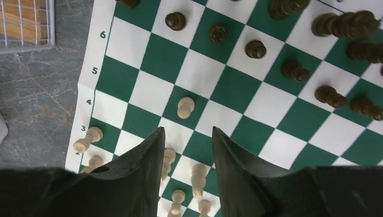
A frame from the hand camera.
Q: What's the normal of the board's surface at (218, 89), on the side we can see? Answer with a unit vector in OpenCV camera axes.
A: [-0.12, 0.37, -0.92]
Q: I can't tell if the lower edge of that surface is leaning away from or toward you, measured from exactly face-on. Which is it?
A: away
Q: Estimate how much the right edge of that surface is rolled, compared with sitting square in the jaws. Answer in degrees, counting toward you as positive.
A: 7
